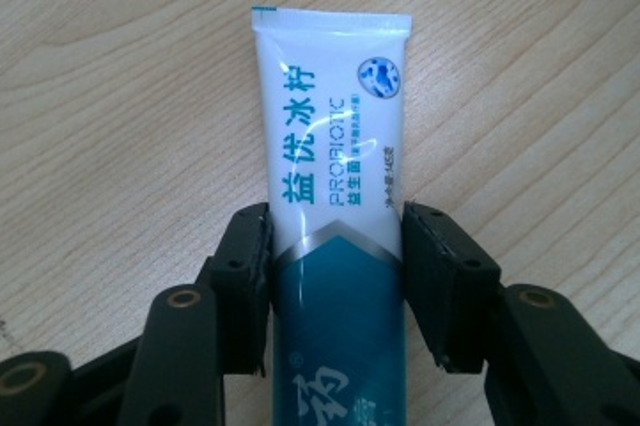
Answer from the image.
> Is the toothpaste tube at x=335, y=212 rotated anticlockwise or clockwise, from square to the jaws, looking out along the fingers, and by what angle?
Anticlockwise by 2 degrees
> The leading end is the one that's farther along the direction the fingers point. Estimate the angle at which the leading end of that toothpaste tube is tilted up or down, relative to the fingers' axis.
Up by 61 degrees
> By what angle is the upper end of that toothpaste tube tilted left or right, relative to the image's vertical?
Left by 3 degrees
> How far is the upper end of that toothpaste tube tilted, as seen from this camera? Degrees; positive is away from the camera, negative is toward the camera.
14
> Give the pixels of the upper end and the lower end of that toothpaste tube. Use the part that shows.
x=324, y=0 and x=346, y=425
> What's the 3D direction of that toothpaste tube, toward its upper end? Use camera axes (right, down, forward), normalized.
(-0.04, -0.98, 0.19)
